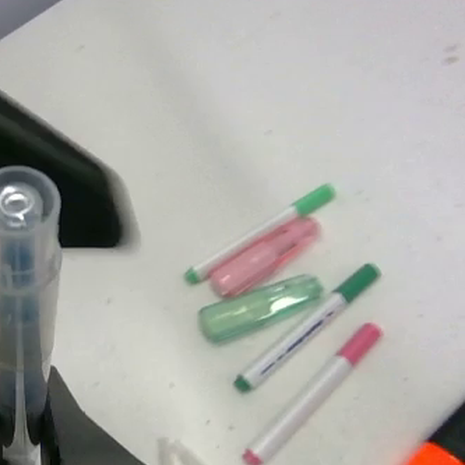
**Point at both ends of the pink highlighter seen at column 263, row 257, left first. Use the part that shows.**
column 215, row 291 and column 315, row 221

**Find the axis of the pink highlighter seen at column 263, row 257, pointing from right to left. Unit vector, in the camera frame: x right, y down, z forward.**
x=-0.77, y=0.57, z=-0.28

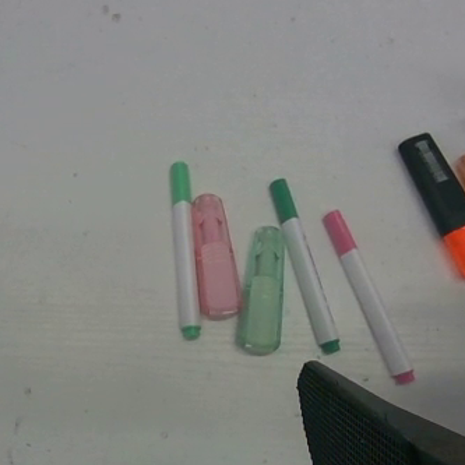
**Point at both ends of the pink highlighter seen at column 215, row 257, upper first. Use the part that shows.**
column 205, row 194 and column 224, row 318

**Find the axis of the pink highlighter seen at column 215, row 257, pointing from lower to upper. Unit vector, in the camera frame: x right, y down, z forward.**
x=-0.16, y=-0.90, z=0.40

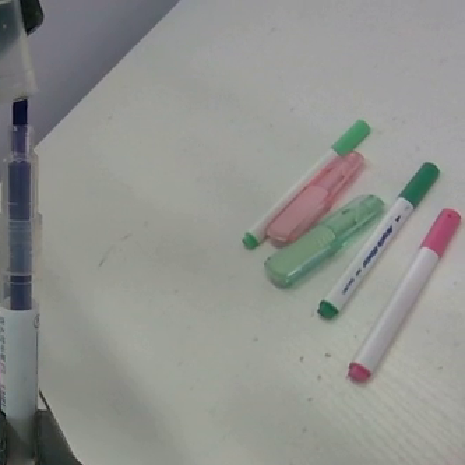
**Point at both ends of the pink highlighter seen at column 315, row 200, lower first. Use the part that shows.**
column 274, row 242 and column 359, row 154

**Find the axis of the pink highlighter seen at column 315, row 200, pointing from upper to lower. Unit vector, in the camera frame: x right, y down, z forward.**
x=-0.64, y=0.69, z=-0.33

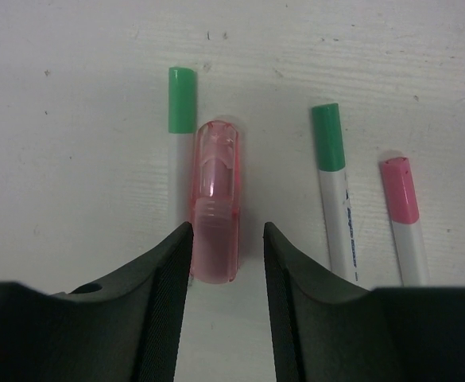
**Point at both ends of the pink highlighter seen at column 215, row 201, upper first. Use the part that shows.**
column 217, row 120 and column 213, row 283

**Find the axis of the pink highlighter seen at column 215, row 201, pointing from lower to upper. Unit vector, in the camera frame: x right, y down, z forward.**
x=0.04, y=-0.98, z=-0.18

